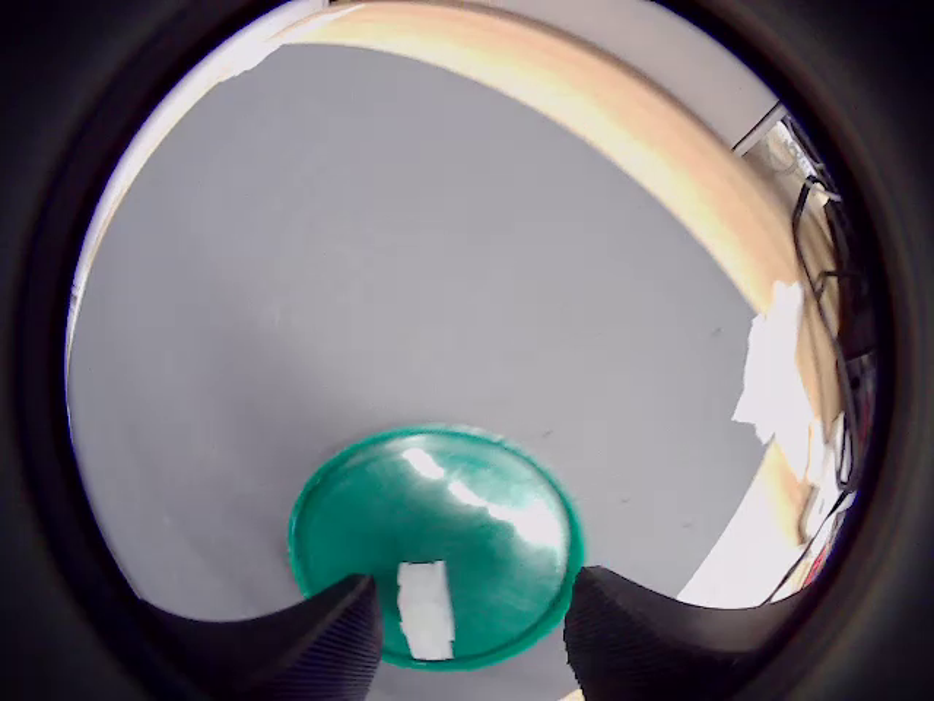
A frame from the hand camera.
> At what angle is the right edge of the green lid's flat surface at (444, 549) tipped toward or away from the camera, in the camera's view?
1° away from the camera
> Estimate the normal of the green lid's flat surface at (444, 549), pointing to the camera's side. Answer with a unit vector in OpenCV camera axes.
[0.07, -0.14, -0.99]
